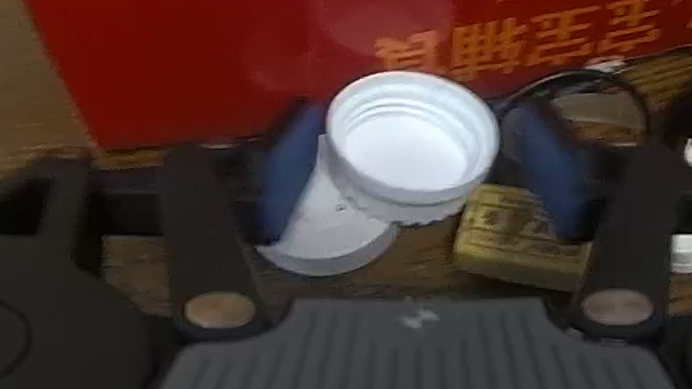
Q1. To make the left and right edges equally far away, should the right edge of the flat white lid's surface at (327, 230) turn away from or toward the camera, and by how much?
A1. Turn it 7° away from the camera.

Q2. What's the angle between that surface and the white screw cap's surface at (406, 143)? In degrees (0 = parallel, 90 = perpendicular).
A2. 12°.

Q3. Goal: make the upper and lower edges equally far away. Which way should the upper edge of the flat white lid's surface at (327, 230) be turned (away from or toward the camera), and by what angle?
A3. Turn it 31° toward the camera.

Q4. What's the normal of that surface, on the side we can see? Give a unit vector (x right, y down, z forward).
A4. (-0.09, -0.56, -0.83)

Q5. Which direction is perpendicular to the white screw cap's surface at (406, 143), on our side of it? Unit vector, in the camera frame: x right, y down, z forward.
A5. (0.12, -0.53, -0.84)

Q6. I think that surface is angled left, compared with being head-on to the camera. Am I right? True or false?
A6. False.

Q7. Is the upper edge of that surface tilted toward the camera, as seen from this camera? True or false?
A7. False.

